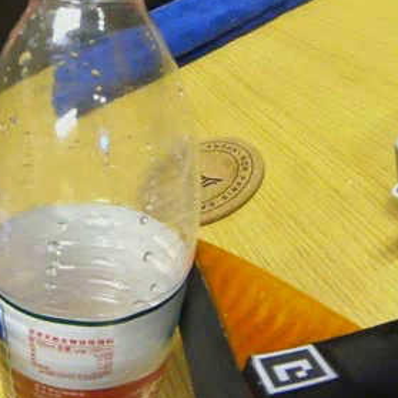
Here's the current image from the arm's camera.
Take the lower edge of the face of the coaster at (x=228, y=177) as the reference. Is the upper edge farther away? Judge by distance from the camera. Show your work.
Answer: Normal (right, down, forward): x=-0.34, y=-0.68, z=-0.65
Result: Yes.
